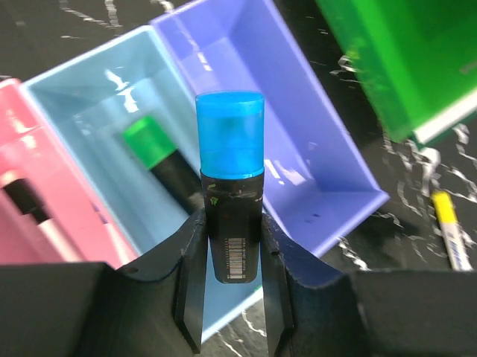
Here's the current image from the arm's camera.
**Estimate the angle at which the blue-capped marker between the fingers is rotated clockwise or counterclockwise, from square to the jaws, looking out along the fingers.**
3 deg CCW

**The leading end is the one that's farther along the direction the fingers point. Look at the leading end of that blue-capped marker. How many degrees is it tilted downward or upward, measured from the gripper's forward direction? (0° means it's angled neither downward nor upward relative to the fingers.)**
71 deg up

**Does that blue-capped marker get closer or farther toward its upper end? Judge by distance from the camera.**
closer

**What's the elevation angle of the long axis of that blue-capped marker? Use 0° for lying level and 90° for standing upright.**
28 deg

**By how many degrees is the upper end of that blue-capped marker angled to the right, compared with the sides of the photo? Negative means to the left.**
-3

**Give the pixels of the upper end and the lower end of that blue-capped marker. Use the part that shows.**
(x=228, y=91) and (x=237, y=282)

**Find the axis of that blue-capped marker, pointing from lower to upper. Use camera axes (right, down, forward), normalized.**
x=-0.03, y=-0.86, z=-0.50

